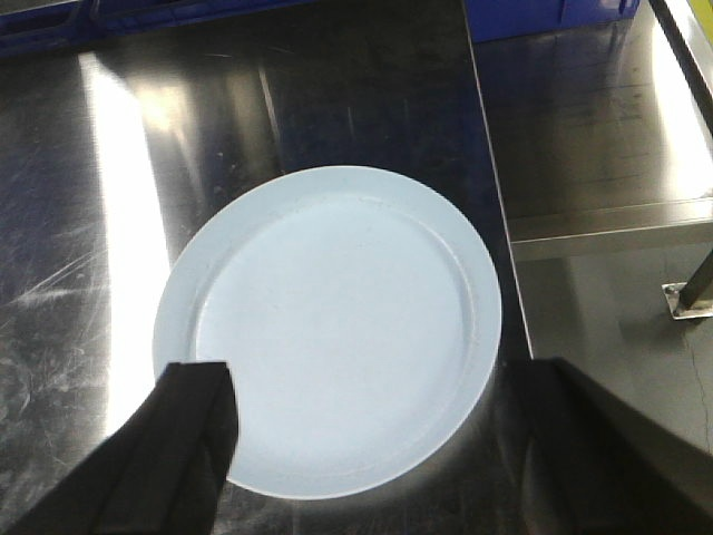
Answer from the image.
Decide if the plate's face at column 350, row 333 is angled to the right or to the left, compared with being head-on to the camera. to the left
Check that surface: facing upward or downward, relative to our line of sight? upward
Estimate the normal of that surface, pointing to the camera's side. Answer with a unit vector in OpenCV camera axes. (-0.19, -0.48, -0.86)
